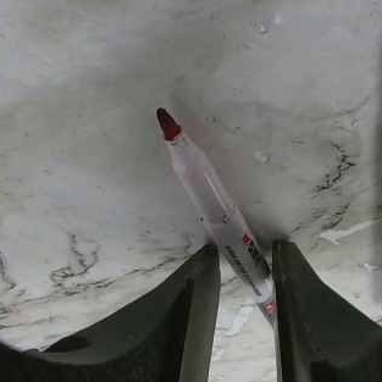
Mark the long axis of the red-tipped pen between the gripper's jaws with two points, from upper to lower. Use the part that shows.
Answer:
(157, 109) and (282, 319)
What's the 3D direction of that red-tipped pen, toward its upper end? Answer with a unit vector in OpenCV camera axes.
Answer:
(-0.40, -0.64, -0.66)
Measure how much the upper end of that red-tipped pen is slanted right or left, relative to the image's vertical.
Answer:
31° left
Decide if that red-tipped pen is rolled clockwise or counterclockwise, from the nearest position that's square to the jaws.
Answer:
counterclockwise
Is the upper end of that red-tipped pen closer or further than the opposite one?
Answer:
closer
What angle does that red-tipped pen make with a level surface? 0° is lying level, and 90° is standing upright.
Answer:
4°
